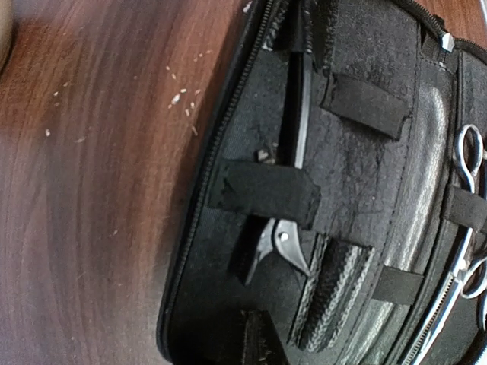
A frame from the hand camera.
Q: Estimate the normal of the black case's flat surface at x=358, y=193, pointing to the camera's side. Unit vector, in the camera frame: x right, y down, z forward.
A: x=0.08, y=-0.01, z=-1.00
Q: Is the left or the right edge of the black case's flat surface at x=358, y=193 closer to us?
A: Left
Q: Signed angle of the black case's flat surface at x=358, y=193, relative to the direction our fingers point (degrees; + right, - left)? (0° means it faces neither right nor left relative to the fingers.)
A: 7
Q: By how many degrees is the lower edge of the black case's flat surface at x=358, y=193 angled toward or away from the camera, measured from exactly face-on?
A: 2 degrees away
